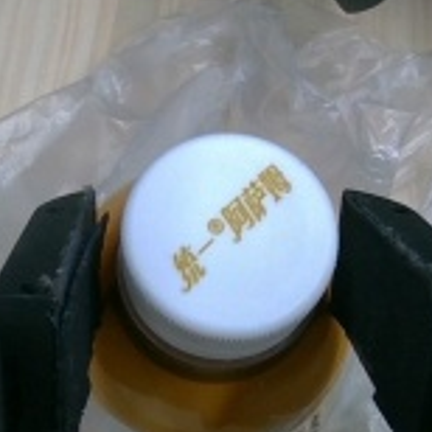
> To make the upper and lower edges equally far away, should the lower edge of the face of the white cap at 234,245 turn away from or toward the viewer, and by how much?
Turn it away from the viewer by 14 degrees.
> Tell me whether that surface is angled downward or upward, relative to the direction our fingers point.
Up.
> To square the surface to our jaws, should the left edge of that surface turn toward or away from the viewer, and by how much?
Turn it away from the viewer by 3 degrees.
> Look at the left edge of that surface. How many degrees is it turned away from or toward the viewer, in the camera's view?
Toward by 9 degrees.
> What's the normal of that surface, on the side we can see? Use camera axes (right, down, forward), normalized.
(0.13, -0.29, -0.95)
